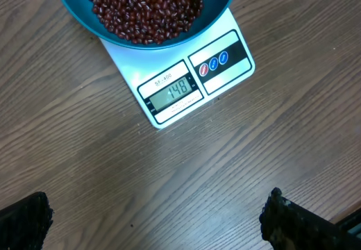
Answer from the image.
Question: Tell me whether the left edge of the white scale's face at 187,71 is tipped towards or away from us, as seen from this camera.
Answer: Towards us.

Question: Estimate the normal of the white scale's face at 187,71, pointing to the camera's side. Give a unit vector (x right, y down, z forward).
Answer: (0.20, 0.21, -0.96)

